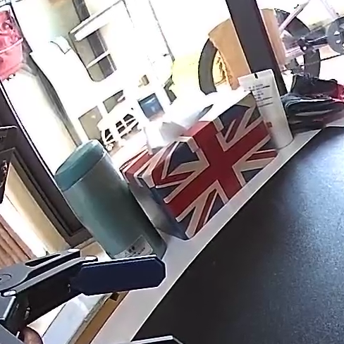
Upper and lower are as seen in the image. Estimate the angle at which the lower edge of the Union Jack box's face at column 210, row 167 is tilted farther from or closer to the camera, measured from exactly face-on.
6° farther.
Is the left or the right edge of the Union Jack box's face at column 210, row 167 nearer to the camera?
Left.
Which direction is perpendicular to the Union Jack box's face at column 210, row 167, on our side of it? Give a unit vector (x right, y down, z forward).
x=0.44, y=0.09, z=-0.89
